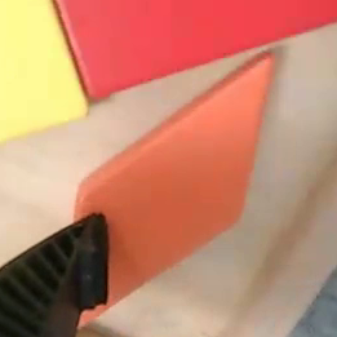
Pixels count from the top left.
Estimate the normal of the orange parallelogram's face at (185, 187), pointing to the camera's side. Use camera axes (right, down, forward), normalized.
(0.10, 0.40, -0.91)
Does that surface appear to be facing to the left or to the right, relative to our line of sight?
Right.
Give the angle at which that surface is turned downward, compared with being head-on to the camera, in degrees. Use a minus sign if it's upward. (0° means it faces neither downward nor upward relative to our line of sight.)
26
